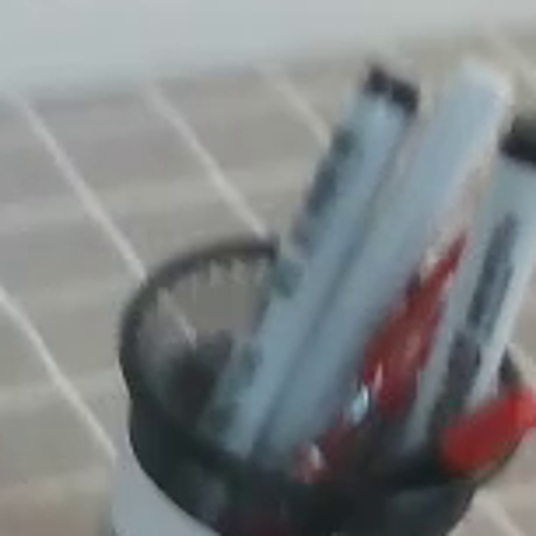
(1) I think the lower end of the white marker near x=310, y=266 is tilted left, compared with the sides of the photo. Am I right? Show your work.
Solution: Ends: lower x=220, y=444; upper x=404, y=78
Result: yes
